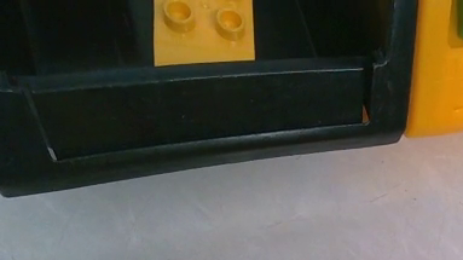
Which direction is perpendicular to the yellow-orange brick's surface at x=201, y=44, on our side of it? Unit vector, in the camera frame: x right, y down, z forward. (0.07, -0.43, -0.90)
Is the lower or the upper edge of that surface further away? Upper
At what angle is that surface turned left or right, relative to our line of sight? Right by 3°
